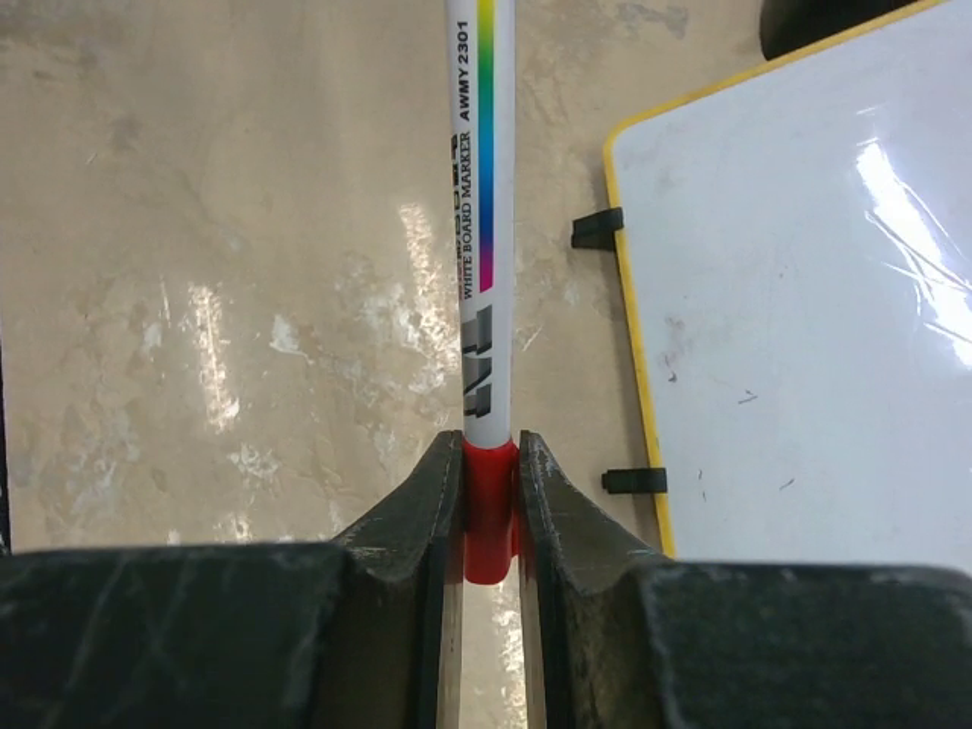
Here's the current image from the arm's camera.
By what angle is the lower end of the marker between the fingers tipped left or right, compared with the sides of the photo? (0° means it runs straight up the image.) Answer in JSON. {"direction": "right", "degrees": 1}
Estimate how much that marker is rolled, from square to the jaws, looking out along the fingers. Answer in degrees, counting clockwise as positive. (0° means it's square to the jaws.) 0
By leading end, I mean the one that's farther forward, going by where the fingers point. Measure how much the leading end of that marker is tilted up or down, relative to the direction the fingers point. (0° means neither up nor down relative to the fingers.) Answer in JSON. {"direction": "up", "degrees": 69}
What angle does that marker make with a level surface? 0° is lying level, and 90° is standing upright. 44 deg
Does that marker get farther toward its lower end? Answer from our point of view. yes
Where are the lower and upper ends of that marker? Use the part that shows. (x=490, y=584) and (x=479, y=0)
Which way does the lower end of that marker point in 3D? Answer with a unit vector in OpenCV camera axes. [0.02, 0.88, 0.47]
